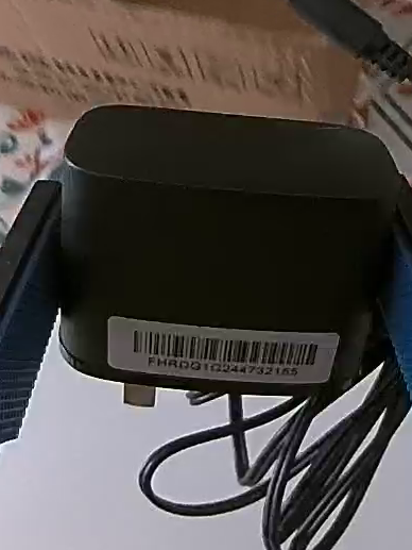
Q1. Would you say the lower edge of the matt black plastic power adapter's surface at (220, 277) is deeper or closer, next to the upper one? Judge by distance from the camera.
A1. deeper

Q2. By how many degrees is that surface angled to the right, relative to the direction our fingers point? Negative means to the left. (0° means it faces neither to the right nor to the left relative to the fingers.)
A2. 0

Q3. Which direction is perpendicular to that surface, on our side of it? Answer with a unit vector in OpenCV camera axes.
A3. x=-0.01, y=0.54, z=-0.84

